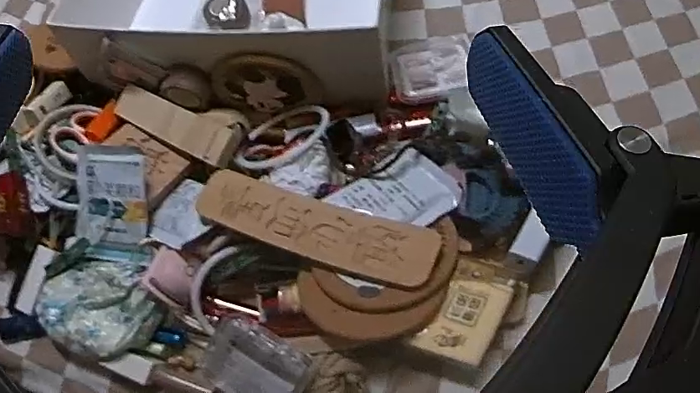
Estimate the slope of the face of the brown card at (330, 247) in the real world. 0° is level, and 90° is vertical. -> 3 degrees
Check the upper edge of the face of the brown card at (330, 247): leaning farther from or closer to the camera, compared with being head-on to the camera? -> farther
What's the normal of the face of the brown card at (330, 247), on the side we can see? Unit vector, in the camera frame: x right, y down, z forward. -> (-0.11, -0.39, -0.91)
